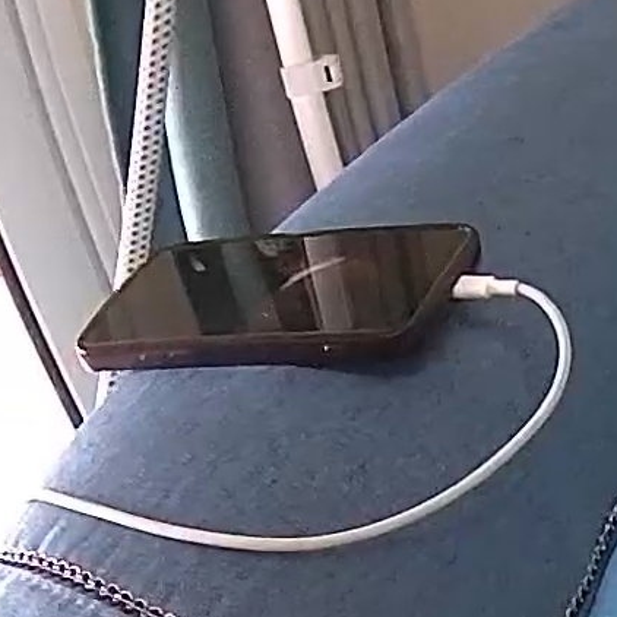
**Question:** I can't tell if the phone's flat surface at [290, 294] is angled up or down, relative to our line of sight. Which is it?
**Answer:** up

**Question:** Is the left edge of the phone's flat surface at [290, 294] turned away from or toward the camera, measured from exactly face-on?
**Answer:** away from the camera

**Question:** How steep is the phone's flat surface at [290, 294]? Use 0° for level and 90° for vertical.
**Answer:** 3 degrees

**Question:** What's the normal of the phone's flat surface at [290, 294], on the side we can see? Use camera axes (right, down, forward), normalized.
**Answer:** [-0.29, -0.82, -0.49]

